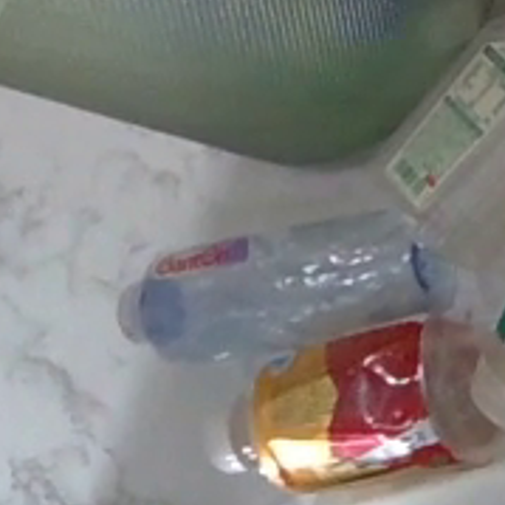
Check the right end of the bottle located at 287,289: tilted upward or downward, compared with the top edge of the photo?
up
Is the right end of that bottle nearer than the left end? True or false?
true
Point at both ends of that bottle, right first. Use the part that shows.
451,256 and 119,322
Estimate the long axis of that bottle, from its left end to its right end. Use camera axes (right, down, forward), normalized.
x=0.79, y=-0.17, z=-0.59
